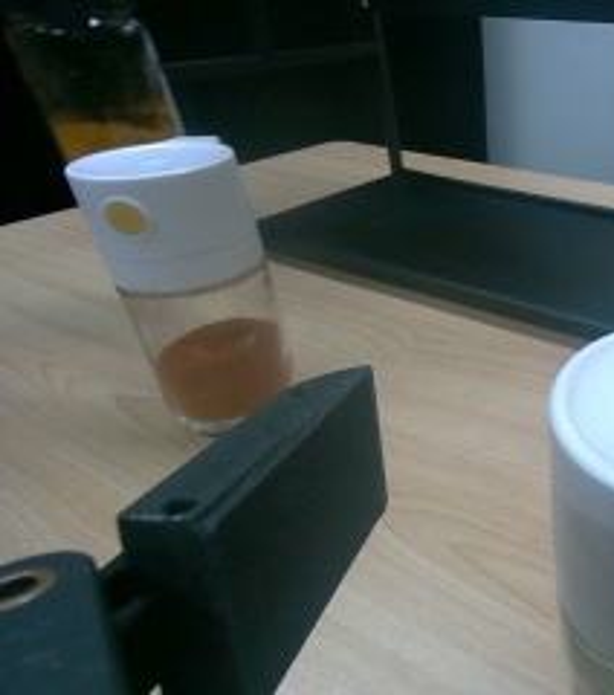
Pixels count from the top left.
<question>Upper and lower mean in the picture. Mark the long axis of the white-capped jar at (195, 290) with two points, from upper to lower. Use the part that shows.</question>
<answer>(142, 141) and (243, 425)</answer>
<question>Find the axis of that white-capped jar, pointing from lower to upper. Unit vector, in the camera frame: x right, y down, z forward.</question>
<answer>x=-0.19, y=-0.82, z=-0.54</answer>
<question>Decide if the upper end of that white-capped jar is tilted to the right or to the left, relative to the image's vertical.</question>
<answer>to the left</answer>
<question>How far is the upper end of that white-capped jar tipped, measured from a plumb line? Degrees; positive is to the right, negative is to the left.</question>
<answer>0</answer>
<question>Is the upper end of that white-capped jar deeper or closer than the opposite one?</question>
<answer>closer</answer>
